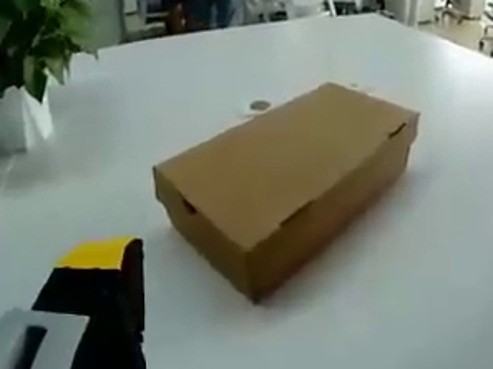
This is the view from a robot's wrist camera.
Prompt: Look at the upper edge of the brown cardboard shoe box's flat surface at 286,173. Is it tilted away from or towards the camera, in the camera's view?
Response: away

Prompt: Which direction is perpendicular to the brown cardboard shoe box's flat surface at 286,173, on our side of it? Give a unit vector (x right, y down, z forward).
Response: [-0.10, -0.75, -0.65]

